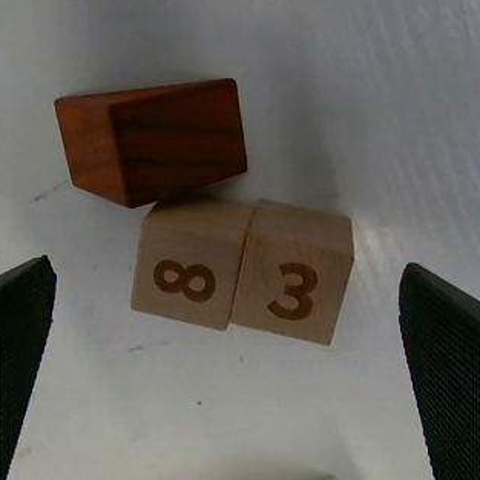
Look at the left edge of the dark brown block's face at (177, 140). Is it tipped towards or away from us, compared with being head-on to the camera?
Towards
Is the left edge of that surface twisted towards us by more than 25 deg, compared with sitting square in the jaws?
Yes
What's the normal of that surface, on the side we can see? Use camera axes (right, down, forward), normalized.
(0.58, 0.21, -0.79)
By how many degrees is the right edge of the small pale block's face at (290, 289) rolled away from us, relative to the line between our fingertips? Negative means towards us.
-7
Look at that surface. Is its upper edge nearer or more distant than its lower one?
Nearer
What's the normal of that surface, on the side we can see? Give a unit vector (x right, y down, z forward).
(-0.14, 0.37, -0.92)
